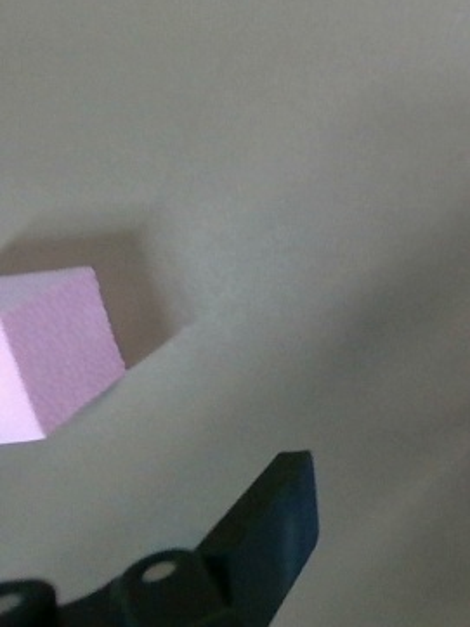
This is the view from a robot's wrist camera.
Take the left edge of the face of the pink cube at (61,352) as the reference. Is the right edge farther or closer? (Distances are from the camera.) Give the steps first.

Normal (right, down, forward): x=0.86, y=-0.09, z=-0.51
Result: farther

